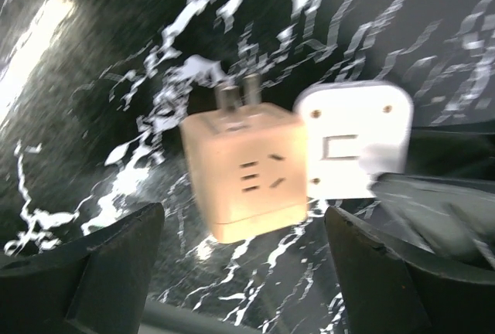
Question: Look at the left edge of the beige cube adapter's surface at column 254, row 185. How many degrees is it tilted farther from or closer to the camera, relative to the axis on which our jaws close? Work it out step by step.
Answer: Normal (right, down, forward): [0.31, 0.35, -0.88]
Line between the fingertips: [1.00, 0.01, 0.00]
Result: 18 deg closer.

